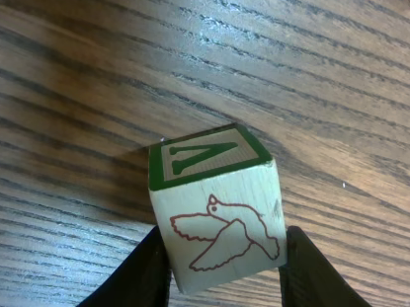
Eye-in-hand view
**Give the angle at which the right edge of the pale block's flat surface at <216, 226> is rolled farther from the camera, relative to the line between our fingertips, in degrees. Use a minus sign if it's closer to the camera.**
8

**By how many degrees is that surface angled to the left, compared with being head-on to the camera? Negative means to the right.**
-8

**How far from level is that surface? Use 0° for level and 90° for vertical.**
8°

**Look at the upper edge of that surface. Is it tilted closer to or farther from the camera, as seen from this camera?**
closer to the camera

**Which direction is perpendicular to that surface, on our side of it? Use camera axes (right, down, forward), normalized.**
(0.08, 0.33, -0.94)

